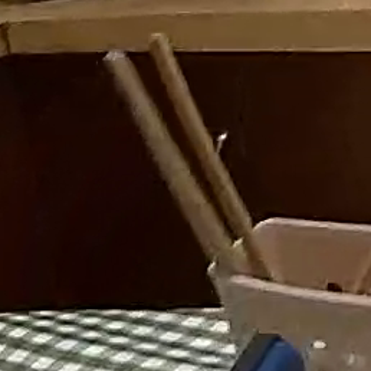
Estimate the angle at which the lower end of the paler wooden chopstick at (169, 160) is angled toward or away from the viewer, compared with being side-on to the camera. 5 deg away
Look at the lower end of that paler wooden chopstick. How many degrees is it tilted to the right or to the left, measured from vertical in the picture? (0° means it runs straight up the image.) 28 deg right
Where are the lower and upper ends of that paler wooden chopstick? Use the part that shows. (231, 268) and (112, 49)
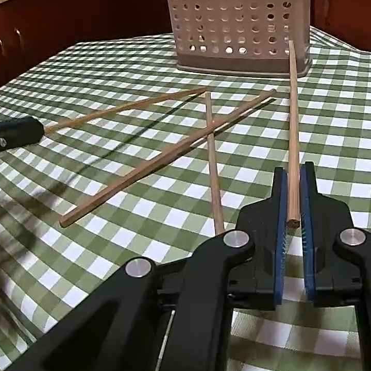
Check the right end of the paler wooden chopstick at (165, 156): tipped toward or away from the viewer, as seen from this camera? away
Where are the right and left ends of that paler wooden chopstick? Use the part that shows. (275, 90) and (59, 223)
